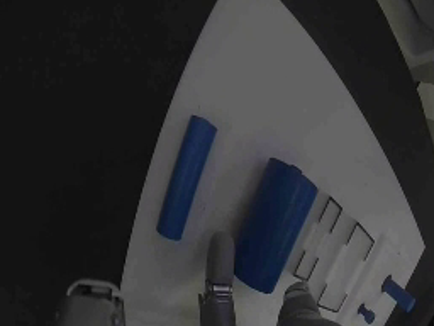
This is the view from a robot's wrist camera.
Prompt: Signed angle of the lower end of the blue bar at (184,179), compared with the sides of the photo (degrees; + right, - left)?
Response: -18

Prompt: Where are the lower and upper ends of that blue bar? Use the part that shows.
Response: (167,237) and (204,120)

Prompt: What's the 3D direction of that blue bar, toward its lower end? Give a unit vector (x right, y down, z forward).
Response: (-0.40, 0.92, -0.01)

